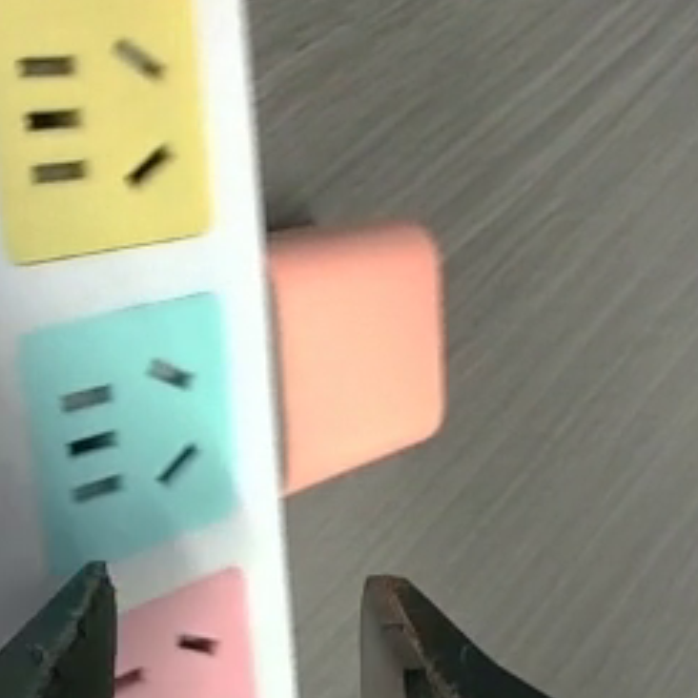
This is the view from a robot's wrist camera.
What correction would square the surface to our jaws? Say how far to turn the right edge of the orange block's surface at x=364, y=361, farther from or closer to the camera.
Turn it 44 degrees closer to the camera.
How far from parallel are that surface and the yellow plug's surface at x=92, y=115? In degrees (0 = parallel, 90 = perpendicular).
1 degree.
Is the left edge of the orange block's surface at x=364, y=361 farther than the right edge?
No.
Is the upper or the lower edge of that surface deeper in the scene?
Lower.
